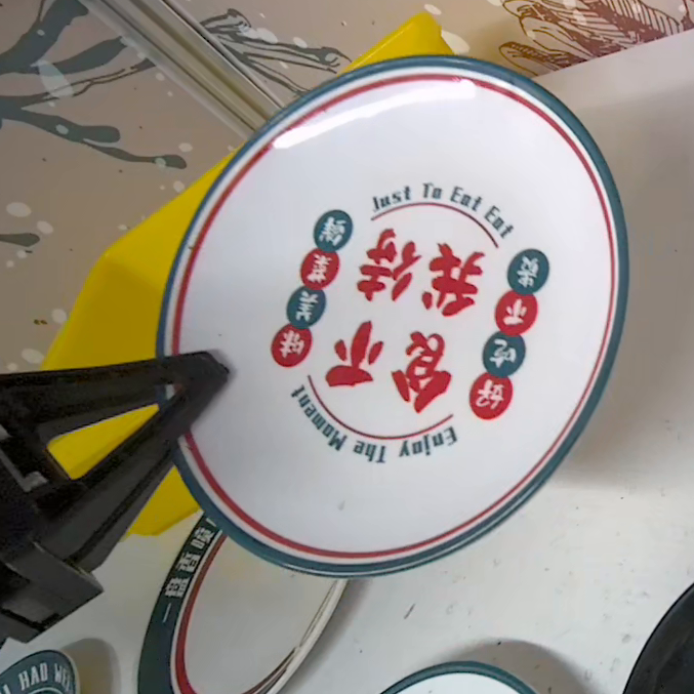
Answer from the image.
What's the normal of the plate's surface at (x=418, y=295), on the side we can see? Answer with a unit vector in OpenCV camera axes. x=-0.68, y=-0.10, z=-0.73
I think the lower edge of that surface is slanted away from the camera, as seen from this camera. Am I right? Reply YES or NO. NO
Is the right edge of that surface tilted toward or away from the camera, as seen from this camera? toward
